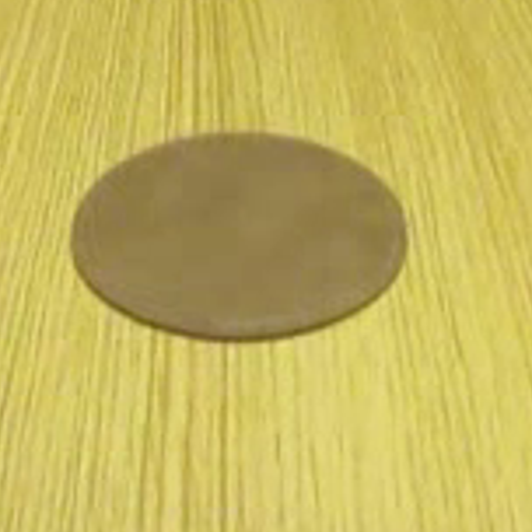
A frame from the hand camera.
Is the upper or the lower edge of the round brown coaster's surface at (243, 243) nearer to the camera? Lower
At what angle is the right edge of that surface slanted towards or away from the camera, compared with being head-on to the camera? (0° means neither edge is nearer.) 0°
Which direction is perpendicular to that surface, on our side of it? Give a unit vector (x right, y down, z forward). (0.01, -0.73, -0.69)
